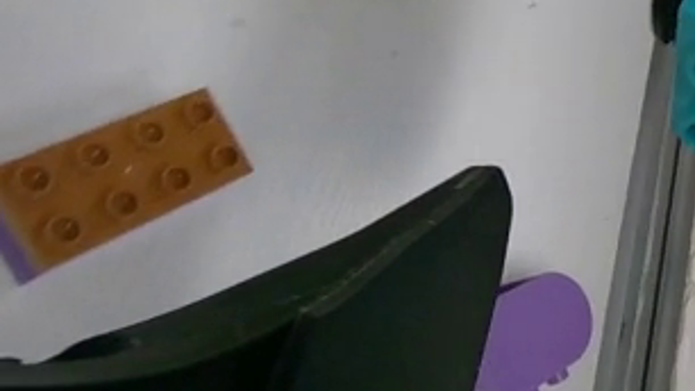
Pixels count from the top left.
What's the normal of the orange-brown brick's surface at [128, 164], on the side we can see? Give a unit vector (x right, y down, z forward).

[0.41, -0.24, -0.88]

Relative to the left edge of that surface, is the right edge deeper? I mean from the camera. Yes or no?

Yes

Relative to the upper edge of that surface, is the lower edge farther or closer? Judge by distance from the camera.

Closer

